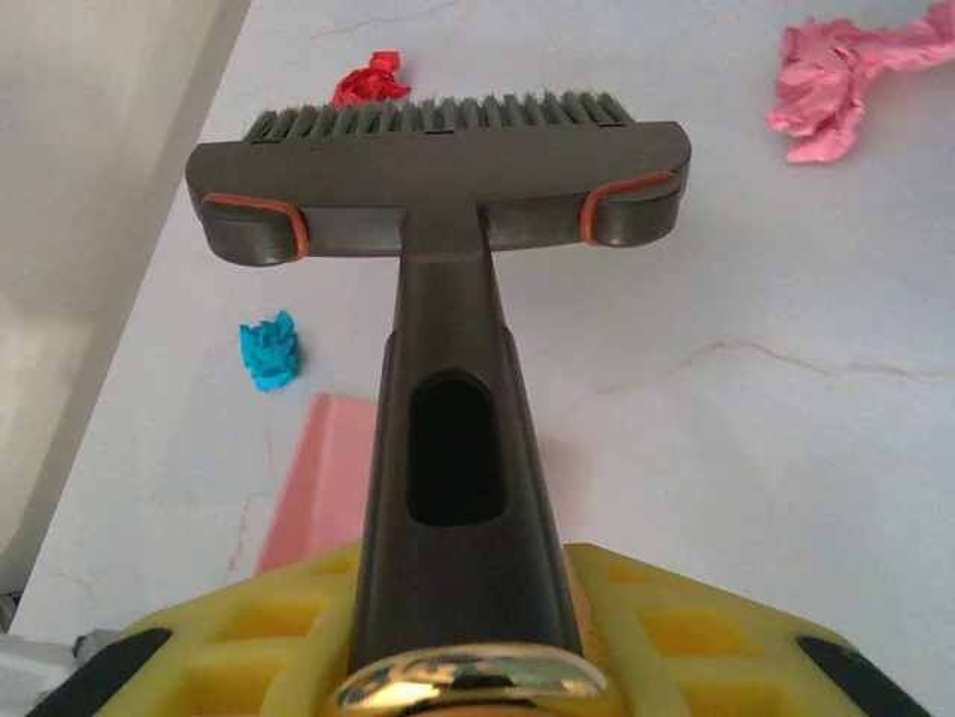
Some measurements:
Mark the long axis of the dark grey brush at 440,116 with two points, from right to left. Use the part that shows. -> 634,108 and 243,126
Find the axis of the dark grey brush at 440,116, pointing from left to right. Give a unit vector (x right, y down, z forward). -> (1.00, -0.03, -0.02)
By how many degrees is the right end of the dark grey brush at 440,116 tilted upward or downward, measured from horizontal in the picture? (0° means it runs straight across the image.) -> upward by 3°
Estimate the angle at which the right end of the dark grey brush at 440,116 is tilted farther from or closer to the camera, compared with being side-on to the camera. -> closer to the camera by 4°
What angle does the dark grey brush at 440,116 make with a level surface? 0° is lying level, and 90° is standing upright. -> 28°
